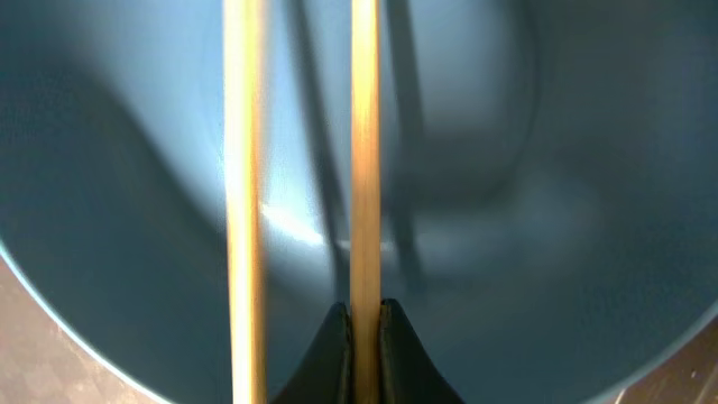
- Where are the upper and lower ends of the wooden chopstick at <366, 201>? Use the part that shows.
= <365, 0> and <367, 403>
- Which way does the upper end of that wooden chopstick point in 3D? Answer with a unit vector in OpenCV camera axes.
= x=0.00, y=-0.99, z=0.13
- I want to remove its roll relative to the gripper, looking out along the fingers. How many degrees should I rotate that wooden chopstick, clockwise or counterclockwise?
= Turn it clockwise by 1 degree
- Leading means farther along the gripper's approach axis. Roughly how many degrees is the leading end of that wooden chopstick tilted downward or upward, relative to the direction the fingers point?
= Upward by 58 degrees
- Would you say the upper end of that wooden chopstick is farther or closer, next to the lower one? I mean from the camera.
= Farther
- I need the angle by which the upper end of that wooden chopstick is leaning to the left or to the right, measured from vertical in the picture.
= 0 degrees
